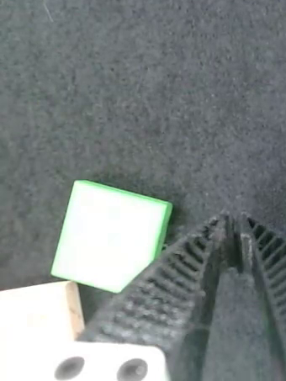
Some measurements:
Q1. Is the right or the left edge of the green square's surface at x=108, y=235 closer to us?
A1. right

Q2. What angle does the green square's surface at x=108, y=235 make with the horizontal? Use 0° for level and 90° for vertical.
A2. 1°

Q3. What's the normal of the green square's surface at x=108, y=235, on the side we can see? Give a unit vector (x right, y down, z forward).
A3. [-0.37, 0.01, -0.93]

